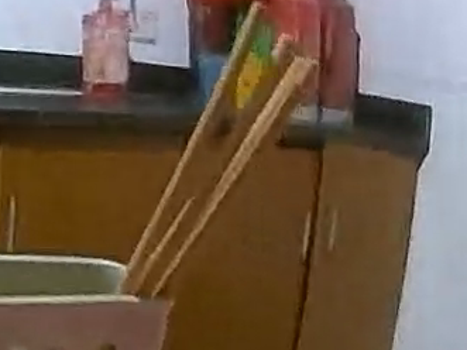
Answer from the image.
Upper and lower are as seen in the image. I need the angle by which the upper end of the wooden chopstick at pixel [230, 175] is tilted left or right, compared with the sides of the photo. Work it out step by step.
Ends: upper [309, 53]; lower [146, 295]
Result: 34 degrees right
